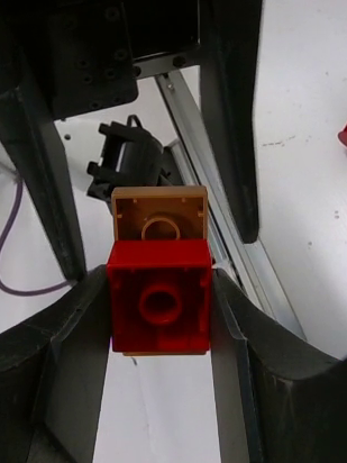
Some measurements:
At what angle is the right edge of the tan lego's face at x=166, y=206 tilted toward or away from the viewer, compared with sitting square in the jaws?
1 deg toward the viewer

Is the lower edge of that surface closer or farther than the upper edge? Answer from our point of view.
Farther

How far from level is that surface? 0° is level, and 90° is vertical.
54 deg

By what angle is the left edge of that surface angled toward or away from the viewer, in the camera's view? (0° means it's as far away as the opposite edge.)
3 deg away from the viewer

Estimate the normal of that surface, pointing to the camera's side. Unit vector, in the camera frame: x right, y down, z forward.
[-0.03, 0.37, -0.93]

